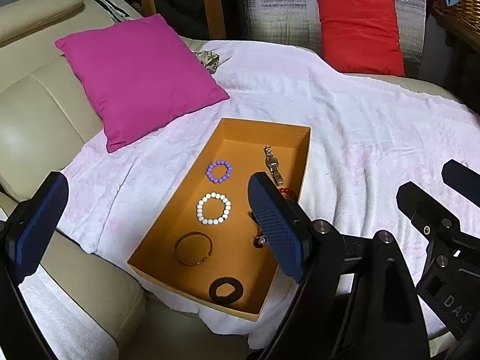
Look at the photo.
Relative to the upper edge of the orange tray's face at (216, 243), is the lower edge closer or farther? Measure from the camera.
Closer.
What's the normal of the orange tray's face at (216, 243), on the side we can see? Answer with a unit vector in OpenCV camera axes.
(-0.02, -0.65, -0.76)
